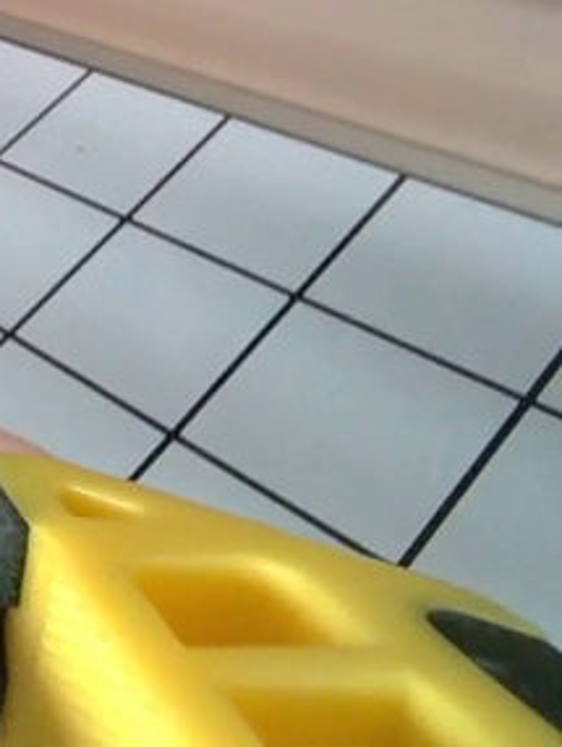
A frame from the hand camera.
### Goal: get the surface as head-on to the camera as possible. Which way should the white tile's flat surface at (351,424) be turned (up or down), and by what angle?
turn it down by 34 deg

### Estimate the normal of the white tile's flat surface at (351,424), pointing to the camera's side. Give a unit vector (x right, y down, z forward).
[-0.01, -0.59, -0.81]

